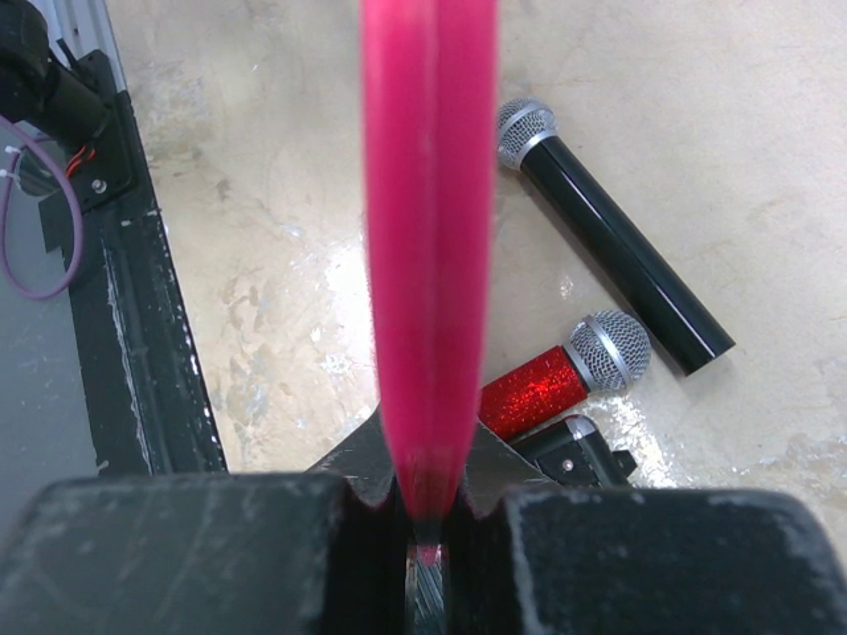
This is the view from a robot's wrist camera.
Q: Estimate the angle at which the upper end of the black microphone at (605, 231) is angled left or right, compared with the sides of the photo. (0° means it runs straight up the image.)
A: left by 39°
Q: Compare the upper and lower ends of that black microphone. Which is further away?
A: upper
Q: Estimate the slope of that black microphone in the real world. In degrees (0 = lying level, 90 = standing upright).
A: 3°
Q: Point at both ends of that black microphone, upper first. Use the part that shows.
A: (503, 106) and (710, 360)
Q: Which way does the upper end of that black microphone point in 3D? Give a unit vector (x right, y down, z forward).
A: x=-0.50, y=-0.80, z=0.34
